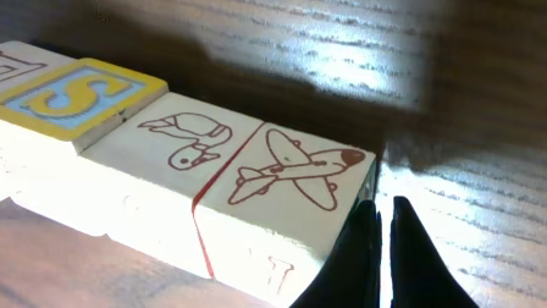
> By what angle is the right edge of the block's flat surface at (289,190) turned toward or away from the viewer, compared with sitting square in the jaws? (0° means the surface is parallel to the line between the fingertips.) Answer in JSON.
{"direction": "away", "degrees": 6}
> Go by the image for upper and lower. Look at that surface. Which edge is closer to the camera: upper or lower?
The lower edge
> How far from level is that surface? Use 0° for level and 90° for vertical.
74 degrees
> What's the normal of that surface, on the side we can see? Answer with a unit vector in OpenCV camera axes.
[-0.06, -0.69, -0.72]
